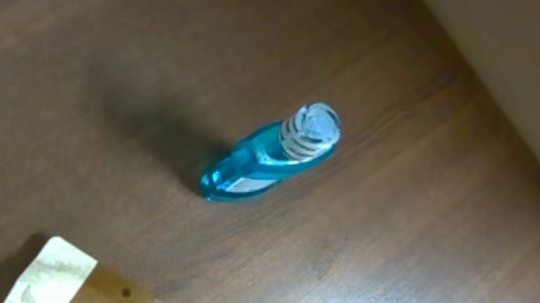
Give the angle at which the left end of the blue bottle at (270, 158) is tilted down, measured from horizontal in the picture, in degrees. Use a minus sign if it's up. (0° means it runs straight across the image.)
29
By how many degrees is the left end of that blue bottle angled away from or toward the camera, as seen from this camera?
55 degrees away from the camera
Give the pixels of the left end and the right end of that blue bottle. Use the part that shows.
(203, 195) and (340, 120)
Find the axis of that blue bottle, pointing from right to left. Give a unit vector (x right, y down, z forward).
[-0.52, 0.30, 0.80]
